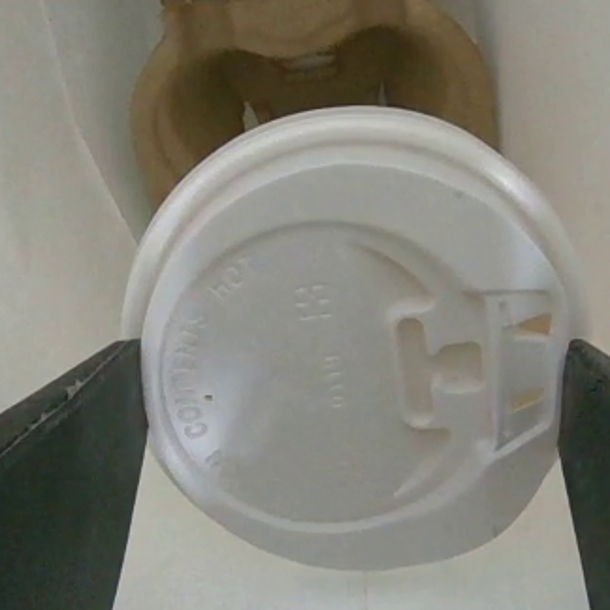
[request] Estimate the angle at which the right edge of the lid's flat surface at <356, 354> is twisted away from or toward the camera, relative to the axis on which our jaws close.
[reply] away by 3°
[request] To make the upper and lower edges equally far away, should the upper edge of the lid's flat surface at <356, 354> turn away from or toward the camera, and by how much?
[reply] turn it away from the camera by 22°
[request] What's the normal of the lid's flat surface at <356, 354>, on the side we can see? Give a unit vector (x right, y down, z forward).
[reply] x=-0.02, y=0.32, z=-0.95
